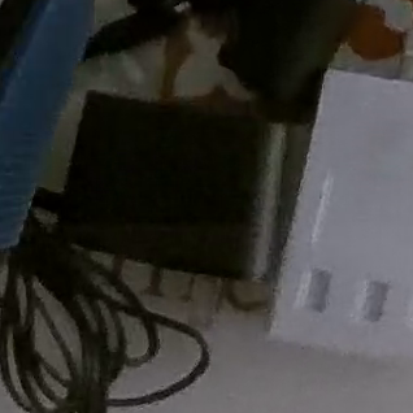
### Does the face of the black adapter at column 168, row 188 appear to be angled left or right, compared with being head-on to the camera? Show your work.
Normal (right, down, forward): (-0.16, 0.04, -0.99)
Result: left

